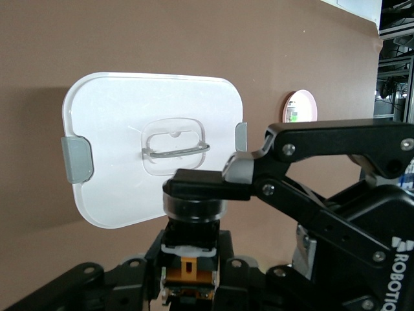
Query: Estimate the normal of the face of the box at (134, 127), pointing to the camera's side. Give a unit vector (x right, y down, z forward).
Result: x=0.61, y=0.11, z=-0.79
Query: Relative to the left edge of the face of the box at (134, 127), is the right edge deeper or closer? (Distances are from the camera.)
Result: deeper
